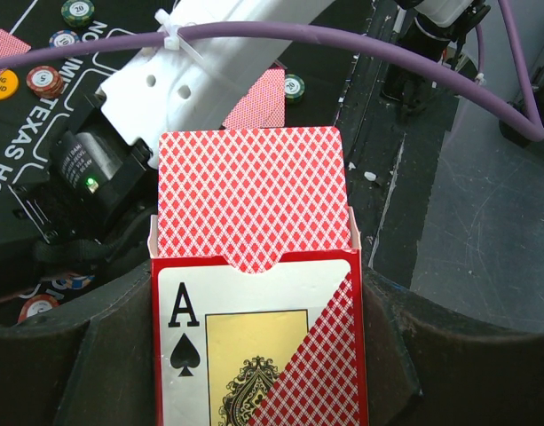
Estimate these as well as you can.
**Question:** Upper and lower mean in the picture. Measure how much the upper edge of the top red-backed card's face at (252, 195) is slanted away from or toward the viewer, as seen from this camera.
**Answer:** 20° away

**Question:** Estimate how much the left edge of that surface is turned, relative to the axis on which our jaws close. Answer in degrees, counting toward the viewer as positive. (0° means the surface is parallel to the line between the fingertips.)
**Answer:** 1

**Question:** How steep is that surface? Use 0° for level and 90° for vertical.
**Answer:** 4°

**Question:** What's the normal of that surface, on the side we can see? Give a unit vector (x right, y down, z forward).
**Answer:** x=0.04, y=-0.29, z=-0.96

